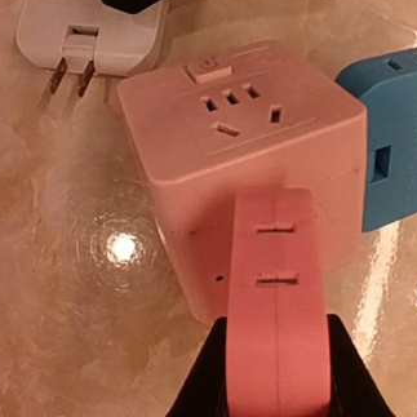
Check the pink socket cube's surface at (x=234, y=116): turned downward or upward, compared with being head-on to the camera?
Upward
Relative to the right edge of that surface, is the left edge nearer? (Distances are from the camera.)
No
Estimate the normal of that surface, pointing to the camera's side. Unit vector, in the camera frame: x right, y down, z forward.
x=-0.16, y=-0.68, z=-0.71
